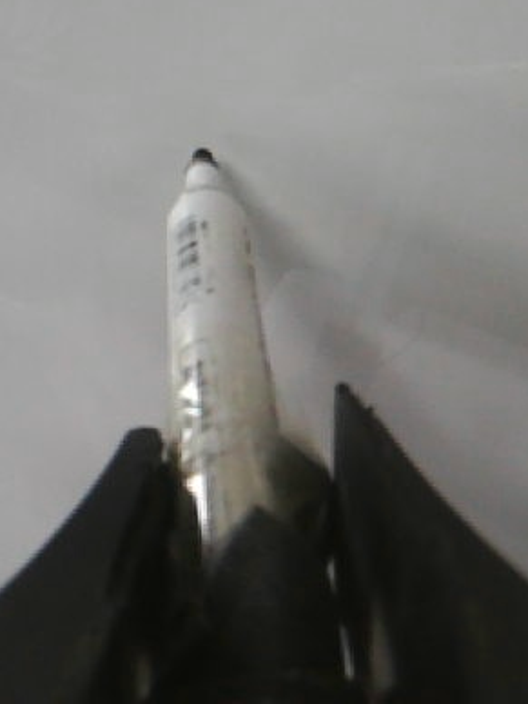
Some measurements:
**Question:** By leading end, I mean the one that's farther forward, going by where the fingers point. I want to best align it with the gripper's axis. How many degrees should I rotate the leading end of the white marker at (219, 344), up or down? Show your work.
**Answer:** Ends: upper (205, 149); lower (232, 550)
Axis, lower to upper (right, down, forward): x=-0.09, y=-0.68, z=0.73
Fingers: x=-0.02, y=-0.46, z=0.89
Result: Turn it 16 degrees down

